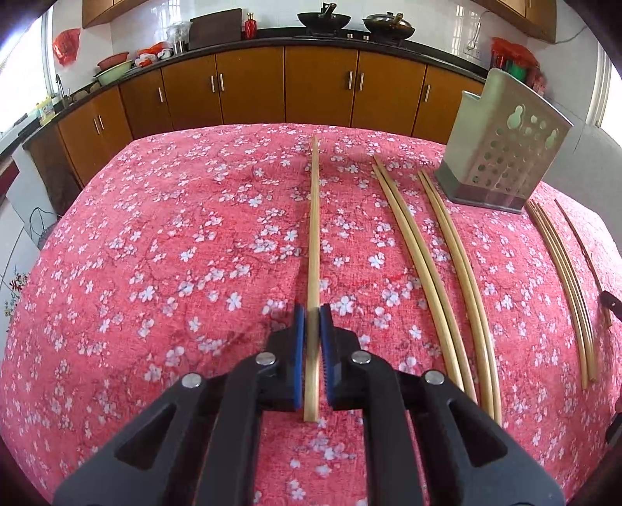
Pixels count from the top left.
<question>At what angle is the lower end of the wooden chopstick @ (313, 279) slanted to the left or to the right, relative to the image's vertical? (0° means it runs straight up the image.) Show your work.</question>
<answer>Ends: lower (310, 421); upper (315, 135)
Result: To the left by 1 deg.</answer>
